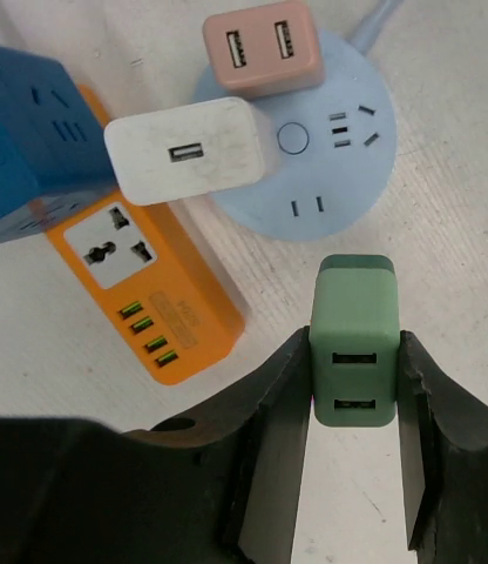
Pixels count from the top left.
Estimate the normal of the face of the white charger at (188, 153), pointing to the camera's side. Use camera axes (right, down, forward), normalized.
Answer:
(-0.19, 0.27, -0.94)
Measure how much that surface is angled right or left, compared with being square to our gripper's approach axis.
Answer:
5° right
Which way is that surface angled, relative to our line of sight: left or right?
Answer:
left
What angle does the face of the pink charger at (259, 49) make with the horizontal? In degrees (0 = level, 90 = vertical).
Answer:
2°
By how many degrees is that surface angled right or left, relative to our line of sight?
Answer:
11° left
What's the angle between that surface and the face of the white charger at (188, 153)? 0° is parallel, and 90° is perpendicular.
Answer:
2°
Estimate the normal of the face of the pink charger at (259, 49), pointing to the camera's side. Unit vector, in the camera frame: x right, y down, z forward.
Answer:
(-0.22, 0.28, -0.94)
